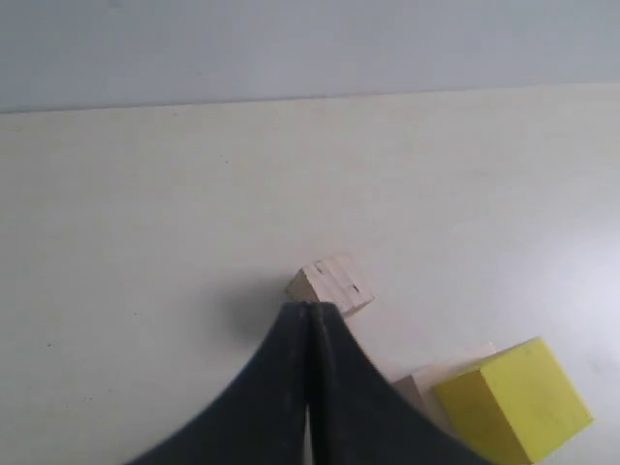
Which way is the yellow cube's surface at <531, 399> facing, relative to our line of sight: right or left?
right
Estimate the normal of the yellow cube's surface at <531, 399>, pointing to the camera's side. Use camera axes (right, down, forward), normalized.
x=0.30, y=-0.45, z=-0.84
